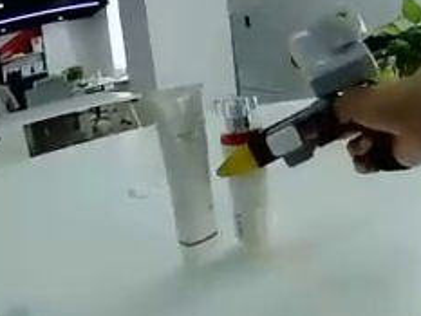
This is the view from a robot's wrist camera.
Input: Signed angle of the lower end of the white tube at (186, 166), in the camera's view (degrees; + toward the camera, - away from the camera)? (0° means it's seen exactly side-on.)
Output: -15
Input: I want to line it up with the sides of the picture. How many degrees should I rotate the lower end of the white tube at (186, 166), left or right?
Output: turn it left by 10 degrees
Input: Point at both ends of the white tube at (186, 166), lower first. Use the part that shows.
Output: (200, 244) and (172, 88)
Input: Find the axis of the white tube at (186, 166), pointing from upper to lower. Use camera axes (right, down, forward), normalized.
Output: [0.15, 0.96, 0.24]
